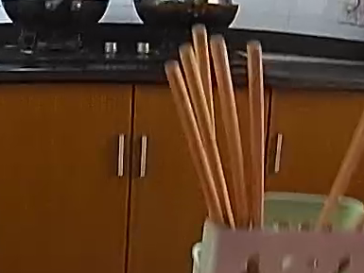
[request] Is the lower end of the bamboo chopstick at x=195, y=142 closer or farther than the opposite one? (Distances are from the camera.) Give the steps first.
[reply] Ends: lower x=218, y=224; upper x=169, y=61
Axis, upper to lower (right, down, forward): x=0.24, y=0.77, z=0.59
Result: farther
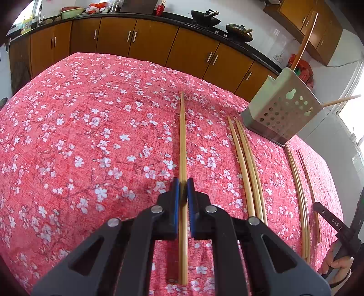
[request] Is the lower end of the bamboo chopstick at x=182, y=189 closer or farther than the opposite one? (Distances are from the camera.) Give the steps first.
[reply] Ends: lower x=183, y=285; upper x=182, y=91
Axis, upper to lower (right, down, forward): x=0.00, y=0.78, z=-0.63
Result: closer
